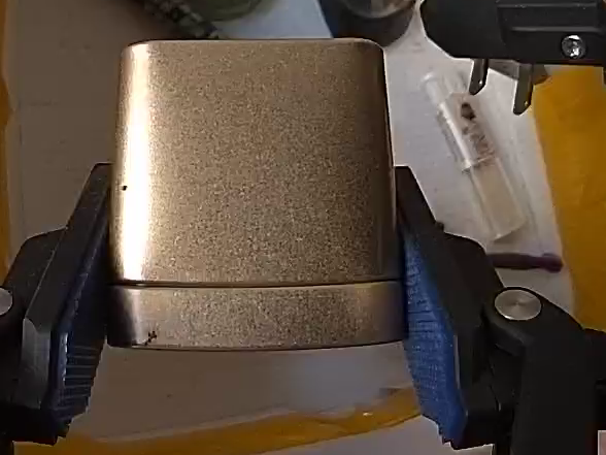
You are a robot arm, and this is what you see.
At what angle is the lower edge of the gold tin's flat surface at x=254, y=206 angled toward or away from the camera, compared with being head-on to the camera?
Toward the camera by 9°
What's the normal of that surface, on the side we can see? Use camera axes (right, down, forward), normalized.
(0.12, -0.13, -0.98)
